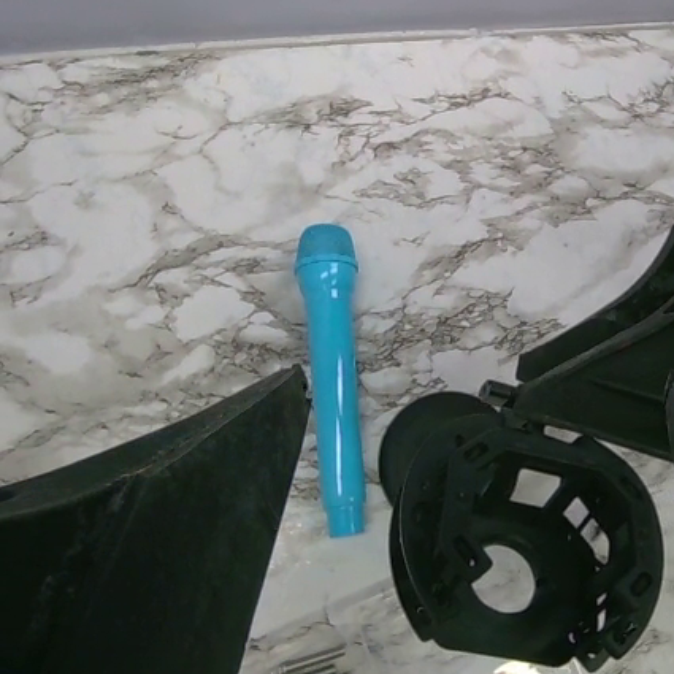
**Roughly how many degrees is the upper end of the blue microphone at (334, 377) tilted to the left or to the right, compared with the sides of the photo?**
4° left

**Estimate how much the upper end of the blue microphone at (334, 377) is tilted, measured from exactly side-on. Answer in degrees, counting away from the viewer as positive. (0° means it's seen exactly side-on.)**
10

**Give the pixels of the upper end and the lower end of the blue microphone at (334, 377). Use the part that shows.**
(323, 224) and (347, 535)

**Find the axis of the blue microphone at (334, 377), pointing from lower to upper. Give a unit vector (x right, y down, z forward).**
[-0.08, -0.97, 0.23]

